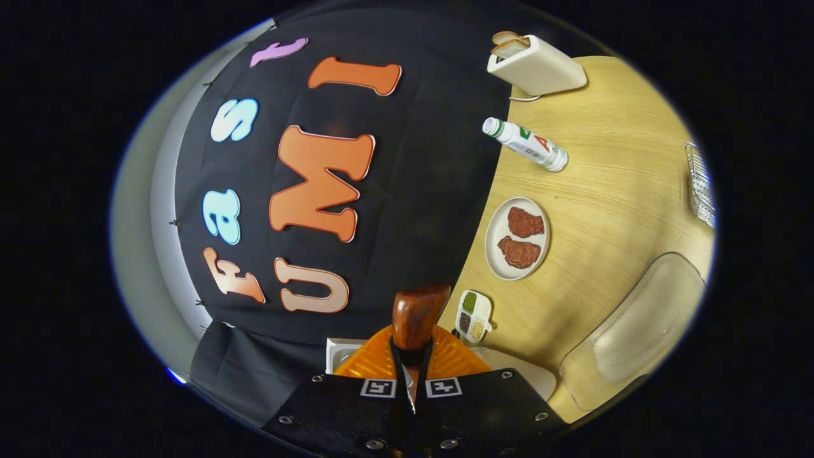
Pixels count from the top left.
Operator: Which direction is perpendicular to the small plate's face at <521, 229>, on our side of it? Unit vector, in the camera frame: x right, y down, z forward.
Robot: [-0.96, -0.13, -0.25]
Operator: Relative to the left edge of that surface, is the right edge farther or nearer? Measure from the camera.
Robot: nearer
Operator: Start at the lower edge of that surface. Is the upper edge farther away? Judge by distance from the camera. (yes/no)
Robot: yes
